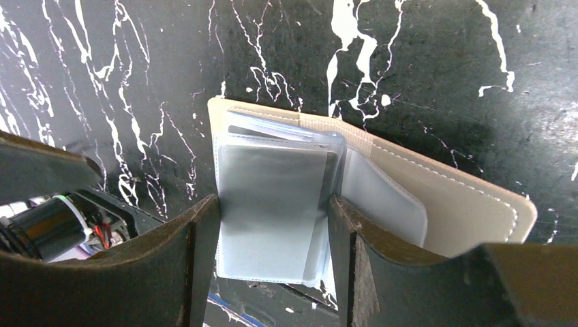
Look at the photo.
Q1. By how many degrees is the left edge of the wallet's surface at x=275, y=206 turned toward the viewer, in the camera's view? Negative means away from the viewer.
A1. -3

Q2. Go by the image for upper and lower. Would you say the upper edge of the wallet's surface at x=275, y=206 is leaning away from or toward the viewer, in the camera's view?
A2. toward the viewer

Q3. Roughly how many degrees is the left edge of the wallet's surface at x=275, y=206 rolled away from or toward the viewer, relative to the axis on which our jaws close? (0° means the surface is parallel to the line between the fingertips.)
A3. 1 degree away from the viewer

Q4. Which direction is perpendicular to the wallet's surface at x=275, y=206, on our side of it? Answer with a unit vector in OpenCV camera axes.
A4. x=0.00, y=0.47, z=-0.88

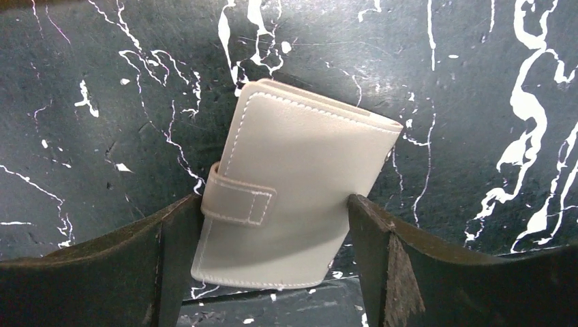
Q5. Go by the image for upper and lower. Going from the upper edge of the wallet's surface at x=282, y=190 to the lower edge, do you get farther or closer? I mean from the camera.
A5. farther

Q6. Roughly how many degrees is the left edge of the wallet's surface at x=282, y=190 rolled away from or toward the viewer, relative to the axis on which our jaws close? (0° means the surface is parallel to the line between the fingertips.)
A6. 11 degrees toward the viewer

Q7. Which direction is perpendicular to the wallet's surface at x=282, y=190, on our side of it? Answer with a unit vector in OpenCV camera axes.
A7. x=0.21, y=0.39, z=-0.90

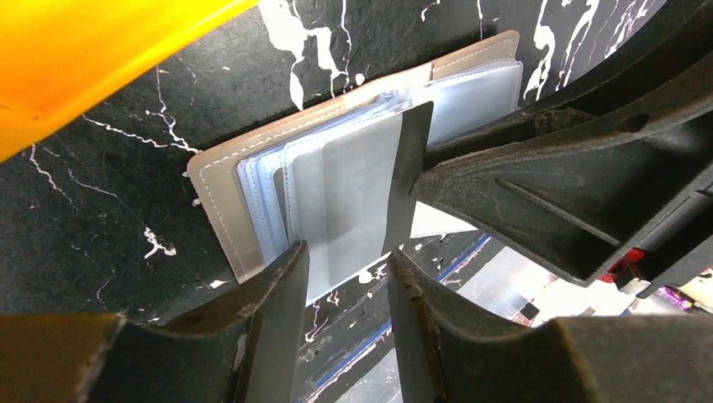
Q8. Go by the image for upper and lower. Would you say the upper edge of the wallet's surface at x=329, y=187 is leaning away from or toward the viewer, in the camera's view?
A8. toward the viewer

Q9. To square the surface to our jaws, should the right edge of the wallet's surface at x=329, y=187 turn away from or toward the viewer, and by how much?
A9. turn it 30 degrees toward the viewer

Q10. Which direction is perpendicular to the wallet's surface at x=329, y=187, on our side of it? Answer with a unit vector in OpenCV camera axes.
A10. x=0.51, y=0.58, z=-0.64

